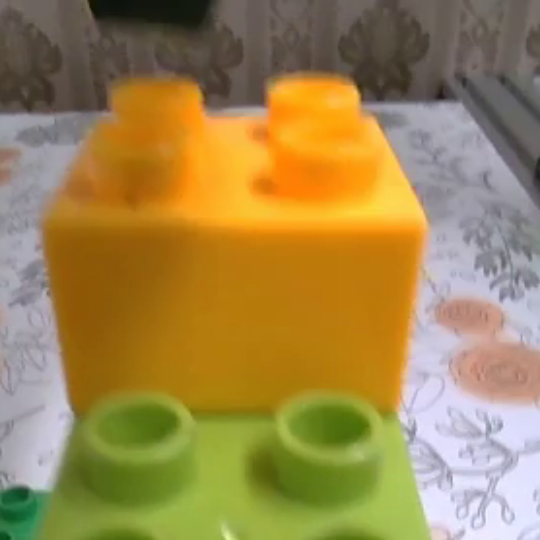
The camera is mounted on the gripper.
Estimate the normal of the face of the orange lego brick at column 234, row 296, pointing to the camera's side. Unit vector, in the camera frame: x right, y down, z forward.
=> (0.00, 0.44, -0.90)
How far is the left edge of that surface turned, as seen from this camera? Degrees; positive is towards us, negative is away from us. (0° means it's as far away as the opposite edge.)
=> -3
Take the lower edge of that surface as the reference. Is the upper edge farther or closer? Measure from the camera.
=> closer
